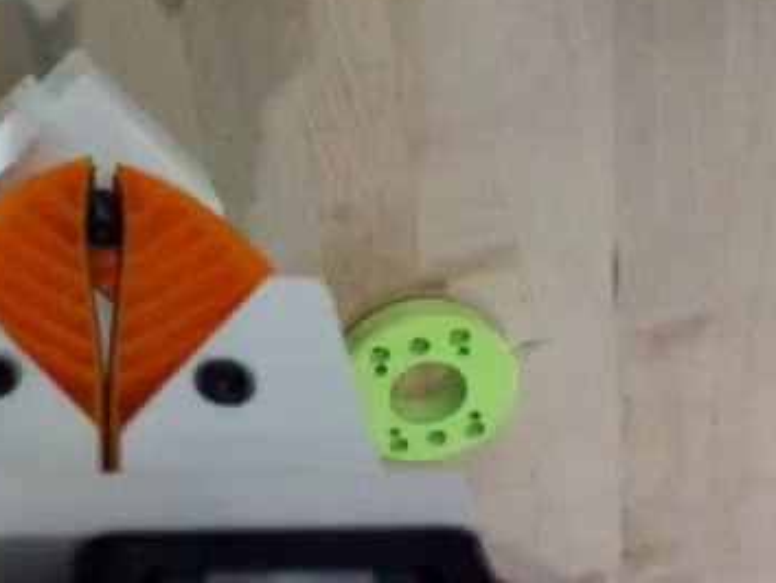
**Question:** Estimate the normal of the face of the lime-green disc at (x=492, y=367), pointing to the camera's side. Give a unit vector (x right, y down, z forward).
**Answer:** (0.29, 0.48, -0.83)

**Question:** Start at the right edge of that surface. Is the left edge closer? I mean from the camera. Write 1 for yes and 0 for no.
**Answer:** 1

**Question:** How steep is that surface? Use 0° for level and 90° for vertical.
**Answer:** 0 degrees

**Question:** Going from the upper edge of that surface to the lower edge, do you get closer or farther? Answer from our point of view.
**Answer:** Farther

